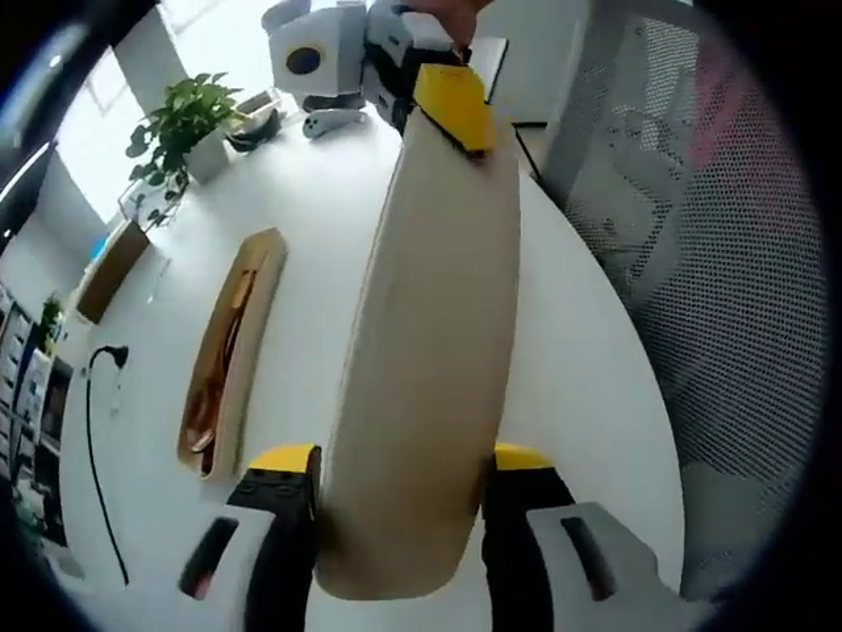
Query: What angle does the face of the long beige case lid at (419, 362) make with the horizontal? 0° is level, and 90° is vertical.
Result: 35°
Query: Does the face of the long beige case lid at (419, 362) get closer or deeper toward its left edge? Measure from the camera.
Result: Closer
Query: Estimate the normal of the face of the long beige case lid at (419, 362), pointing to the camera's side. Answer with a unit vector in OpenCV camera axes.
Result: [0.24, -0.10, -0.96]
